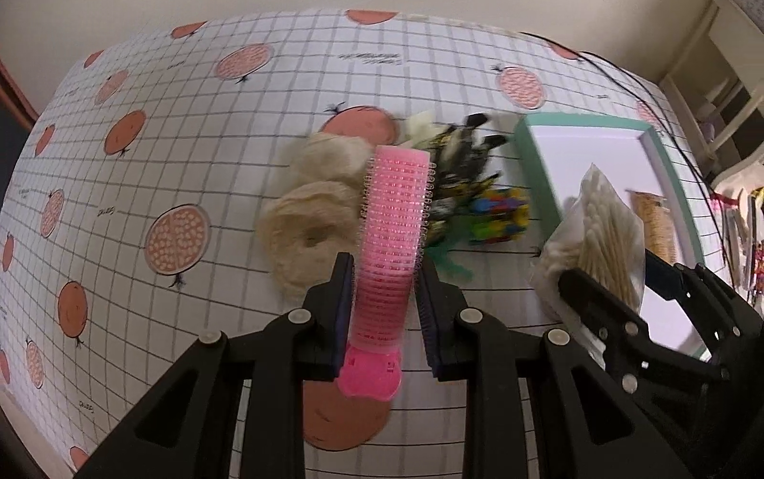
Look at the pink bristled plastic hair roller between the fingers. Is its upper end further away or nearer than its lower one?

Nearer.

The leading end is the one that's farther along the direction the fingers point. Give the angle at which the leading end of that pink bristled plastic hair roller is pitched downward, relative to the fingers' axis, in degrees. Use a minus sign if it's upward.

-75

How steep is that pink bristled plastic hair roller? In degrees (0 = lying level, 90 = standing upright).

27°.

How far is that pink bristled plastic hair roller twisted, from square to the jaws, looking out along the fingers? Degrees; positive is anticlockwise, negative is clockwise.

-9

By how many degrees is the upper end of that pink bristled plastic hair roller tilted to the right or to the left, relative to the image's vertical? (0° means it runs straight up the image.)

10° to the right.

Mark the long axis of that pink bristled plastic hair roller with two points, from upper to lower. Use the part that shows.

column 406, row 148 and column 363, row 399

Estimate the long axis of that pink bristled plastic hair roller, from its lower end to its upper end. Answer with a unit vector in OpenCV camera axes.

x=0.15, y=-0.97, z=-0.17

